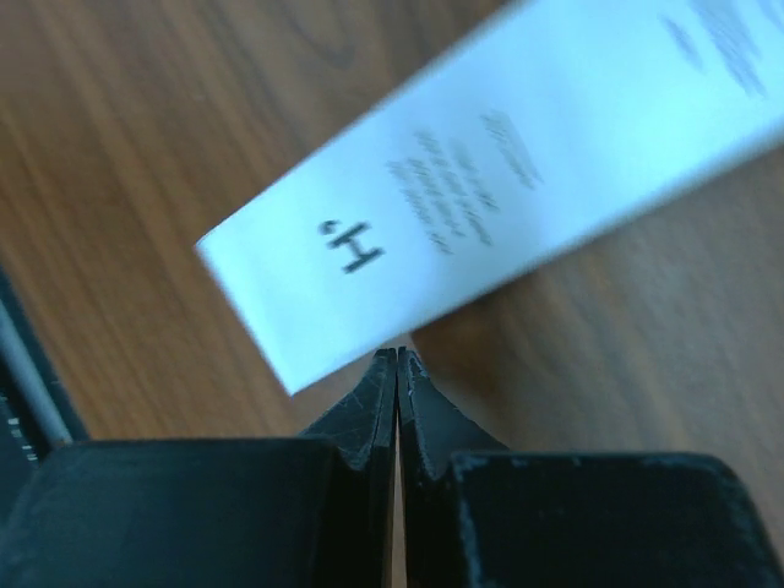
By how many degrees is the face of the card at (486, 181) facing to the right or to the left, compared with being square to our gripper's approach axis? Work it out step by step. Normal (right, down, forward): x=-0.26, y=0.19, z=-0.95
Fingers: x=0.01, y=-0.76, z=0.65
Result: 18 degrees to the left
